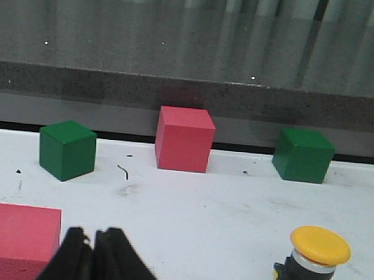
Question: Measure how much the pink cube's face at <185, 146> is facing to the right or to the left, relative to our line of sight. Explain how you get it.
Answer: Normal (right, down, forward): x=0.11, y=0.43, z=-0.90
Result: Right by 7 degrees

